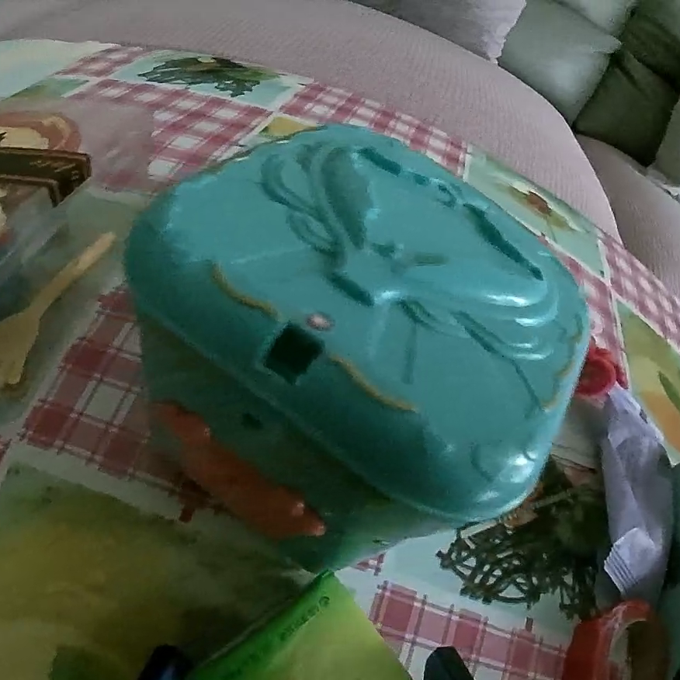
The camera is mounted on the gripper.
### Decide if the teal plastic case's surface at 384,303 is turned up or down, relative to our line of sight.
Up.

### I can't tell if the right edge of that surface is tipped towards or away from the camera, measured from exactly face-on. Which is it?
Away.

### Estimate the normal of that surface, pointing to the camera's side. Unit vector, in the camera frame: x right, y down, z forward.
x=0.27, y=-0.54, z=-0.80

